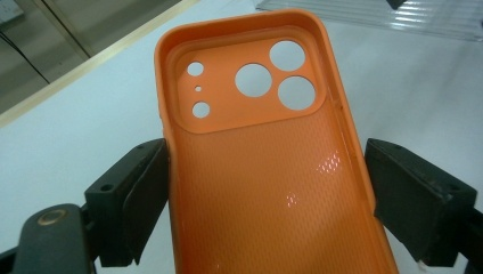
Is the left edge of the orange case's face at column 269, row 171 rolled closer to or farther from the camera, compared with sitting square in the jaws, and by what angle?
Farther by 2°
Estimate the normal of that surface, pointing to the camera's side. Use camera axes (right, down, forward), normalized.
[-0.03, -0.26, -0.96]
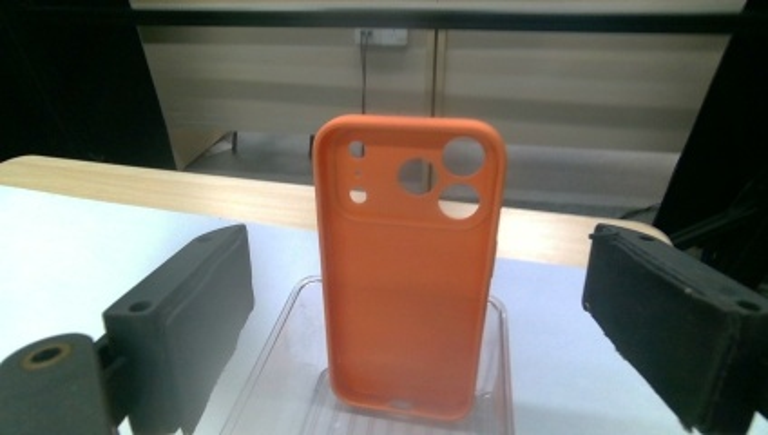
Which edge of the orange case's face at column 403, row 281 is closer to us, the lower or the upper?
Upper
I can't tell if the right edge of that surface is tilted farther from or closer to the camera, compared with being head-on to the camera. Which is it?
Closer
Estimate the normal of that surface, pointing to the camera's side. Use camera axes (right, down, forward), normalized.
[-0.17, 0.38, -0.91]
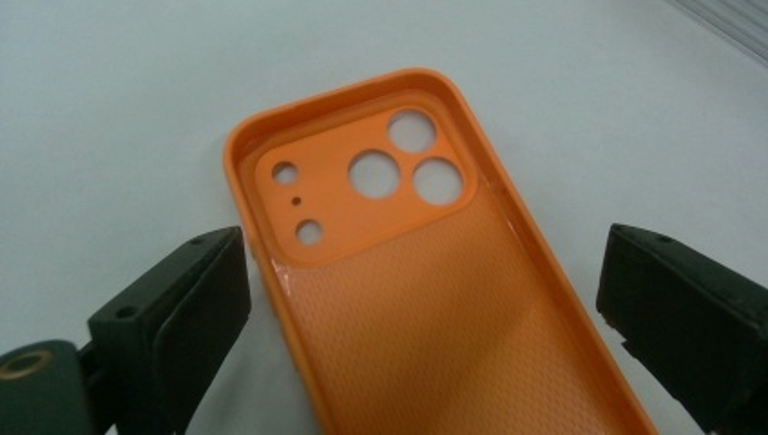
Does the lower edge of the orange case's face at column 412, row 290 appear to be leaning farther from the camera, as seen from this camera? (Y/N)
N
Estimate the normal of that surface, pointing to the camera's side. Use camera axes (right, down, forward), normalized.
[0.10, -0.32, -0.94]
